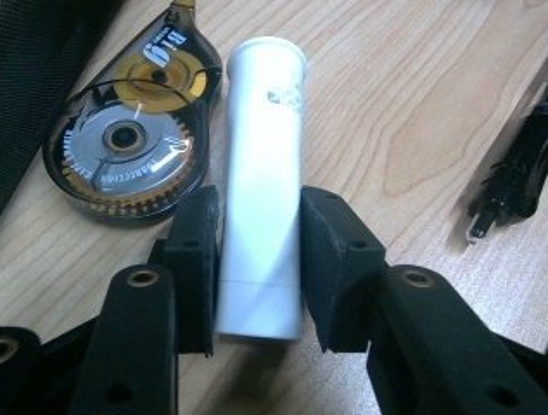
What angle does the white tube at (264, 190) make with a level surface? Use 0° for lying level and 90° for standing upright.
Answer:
11 degrees
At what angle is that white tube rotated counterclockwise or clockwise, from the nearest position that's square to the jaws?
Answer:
CW by 4 degrees
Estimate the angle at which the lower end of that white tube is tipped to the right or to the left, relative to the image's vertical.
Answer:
left by 2 degrees
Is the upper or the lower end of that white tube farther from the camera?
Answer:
upper
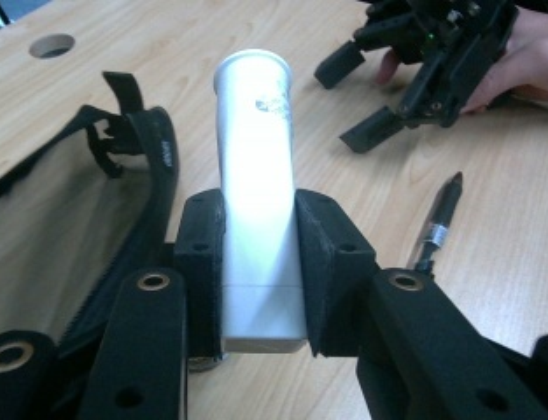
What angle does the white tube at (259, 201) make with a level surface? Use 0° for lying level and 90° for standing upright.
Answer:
9 degrees
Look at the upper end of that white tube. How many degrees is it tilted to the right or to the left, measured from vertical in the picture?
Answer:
left by 3 degrees
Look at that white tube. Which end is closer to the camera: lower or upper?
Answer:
lower
